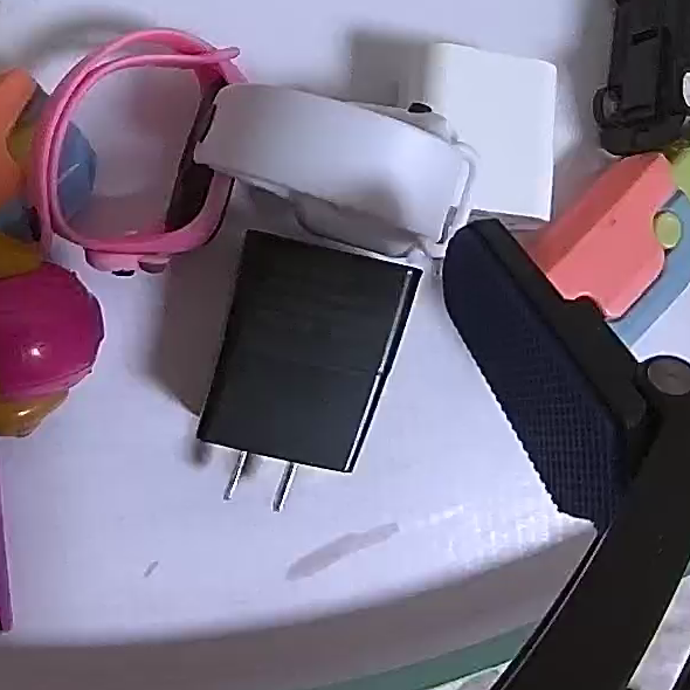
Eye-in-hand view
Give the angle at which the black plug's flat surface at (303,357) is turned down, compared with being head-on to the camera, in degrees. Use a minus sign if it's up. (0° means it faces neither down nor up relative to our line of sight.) 9
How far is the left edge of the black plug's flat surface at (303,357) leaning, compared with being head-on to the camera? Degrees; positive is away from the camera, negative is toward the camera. -6
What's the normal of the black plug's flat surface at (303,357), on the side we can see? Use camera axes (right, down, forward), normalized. x=0.16, y=0.13, z=-0.98
